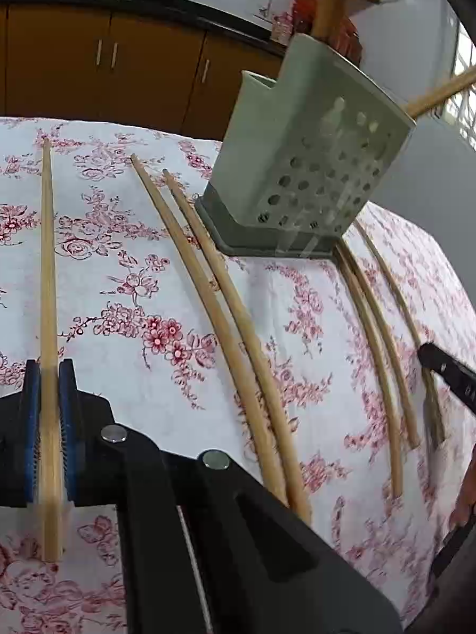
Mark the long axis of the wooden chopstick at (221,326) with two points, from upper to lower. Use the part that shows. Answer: (130,156) and (279,507)
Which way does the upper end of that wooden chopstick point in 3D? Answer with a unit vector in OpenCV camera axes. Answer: (-0.42, -0.83, 0.37)
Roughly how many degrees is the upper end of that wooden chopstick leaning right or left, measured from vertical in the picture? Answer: 23° left.
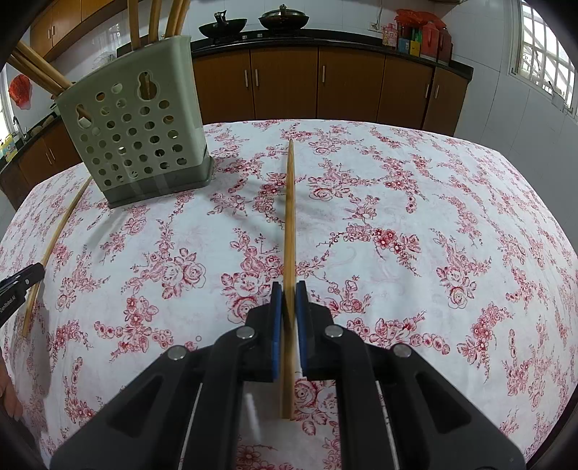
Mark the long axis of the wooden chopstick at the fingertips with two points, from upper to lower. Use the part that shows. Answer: (290,138) and (287,418)
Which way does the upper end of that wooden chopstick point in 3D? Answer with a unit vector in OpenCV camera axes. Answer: (0.01, -0.74, 0.67)
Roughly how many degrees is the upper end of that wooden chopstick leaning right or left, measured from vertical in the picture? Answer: 1° right.
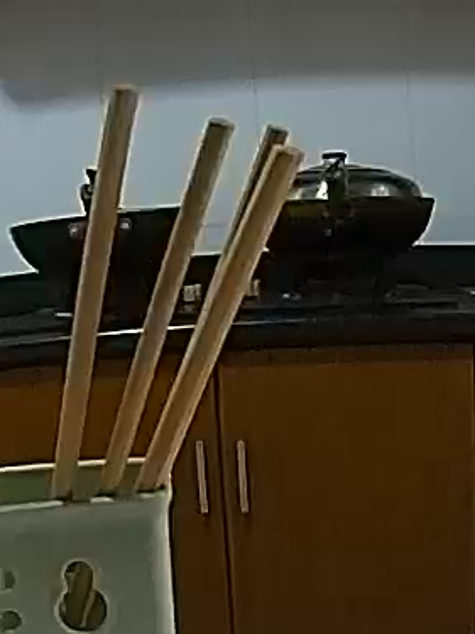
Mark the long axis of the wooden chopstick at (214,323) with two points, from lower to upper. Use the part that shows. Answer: (142,502) and (288,146)
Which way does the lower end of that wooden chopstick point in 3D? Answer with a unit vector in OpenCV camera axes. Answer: (-0.36, 0.88, 0.32)
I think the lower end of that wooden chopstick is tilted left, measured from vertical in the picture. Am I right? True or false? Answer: True.
